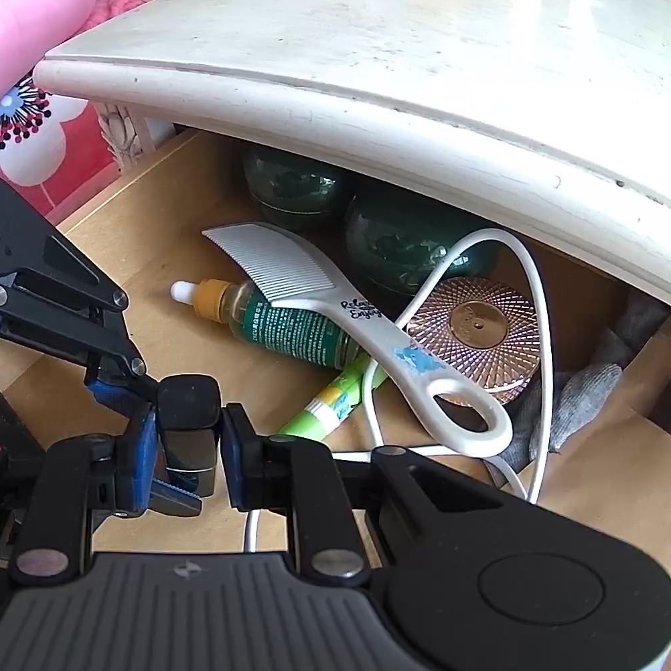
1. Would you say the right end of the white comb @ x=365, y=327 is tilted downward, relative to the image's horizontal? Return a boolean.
True
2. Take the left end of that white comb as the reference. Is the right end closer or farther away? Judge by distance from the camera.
Closer
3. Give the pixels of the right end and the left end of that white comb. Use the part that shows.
x=505, y=446 and x=218, y=213
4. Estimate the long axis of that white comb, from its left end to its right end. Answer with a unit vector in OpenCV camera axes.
(0.54, 0.48, -0.69)
